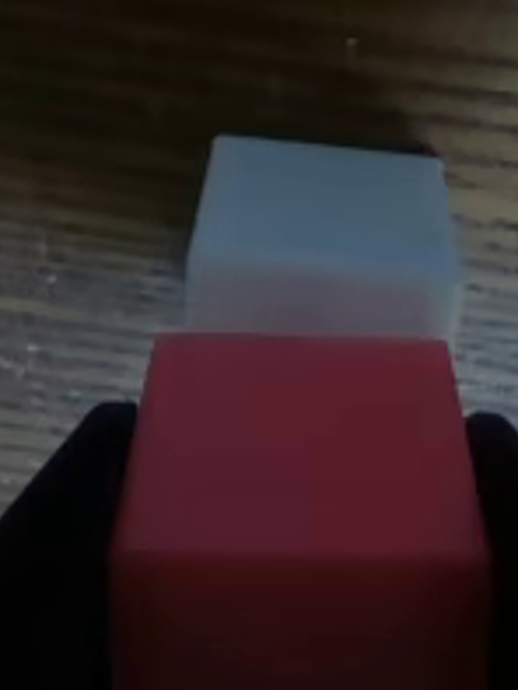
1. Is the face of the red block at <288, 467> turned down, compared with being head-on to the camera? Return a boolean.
false
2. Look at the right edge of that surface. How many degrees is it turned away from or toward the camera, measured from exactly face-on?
4 degrees away
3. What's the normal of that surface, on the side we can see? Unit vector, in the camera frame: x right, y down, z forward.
x=0.04, y=-0.76, z=-0.65
